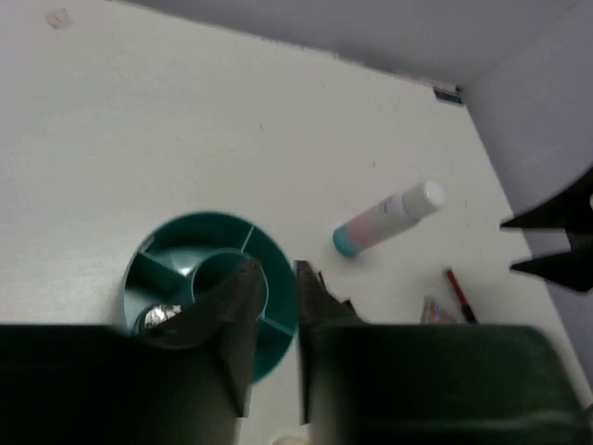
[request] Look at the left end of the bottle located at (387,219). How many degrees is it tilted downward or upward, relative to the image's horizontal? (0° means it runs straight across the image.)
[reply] 29° down
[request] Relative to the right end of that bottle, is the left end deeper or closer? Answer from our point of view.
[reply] deeper
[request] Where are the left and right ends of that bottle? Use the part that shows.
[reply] (335,247) and (442,188)
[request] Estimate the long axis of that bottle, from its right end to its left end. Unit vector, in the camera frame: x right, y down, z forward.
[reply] [-0.53, 0.39, 0.75]
